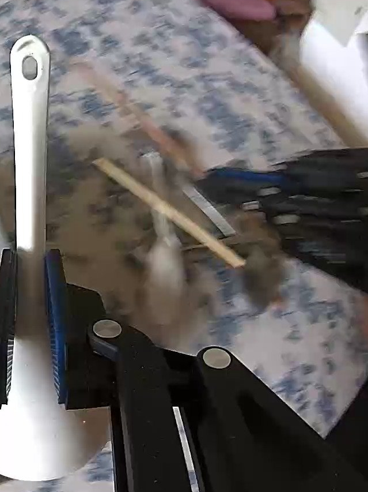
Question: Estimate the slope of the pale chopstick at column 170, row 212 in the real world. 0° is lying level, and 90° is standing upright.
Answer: 2 degrees

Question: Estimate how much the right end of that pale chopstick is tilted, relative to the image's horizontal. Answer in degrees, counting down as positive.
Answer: 36

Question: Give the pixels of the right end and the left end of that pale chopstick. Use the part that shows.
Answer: column 243, row 266 and column 95, row 159

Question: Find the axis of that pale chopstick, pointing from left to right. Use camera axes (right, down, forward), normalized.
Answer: x=0.80, y=0.59, z=0.10

